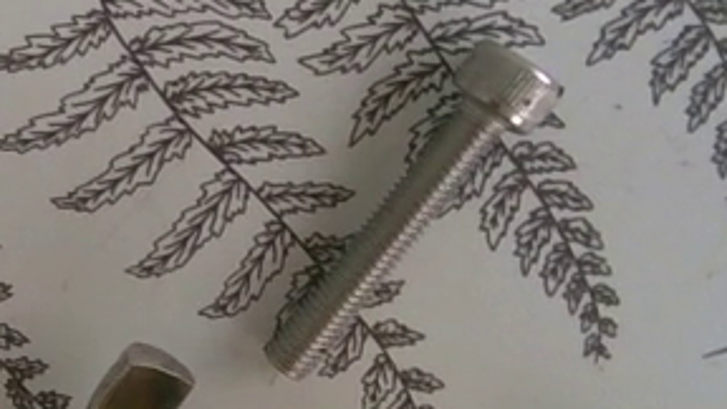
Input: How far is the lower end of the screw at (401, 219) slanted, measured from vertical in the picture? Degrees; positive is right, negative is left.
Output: -38
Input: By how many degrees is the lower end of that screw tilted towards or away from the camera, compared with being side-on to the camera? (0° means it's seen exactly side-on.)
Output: away by 8°
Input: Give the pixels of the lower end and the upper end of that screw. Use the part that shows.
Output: (280, 370) and (526, 60)
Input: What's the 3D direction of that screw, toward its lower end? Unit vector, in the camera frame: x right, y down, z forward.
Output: (-0.60, 0.79, 0.14)
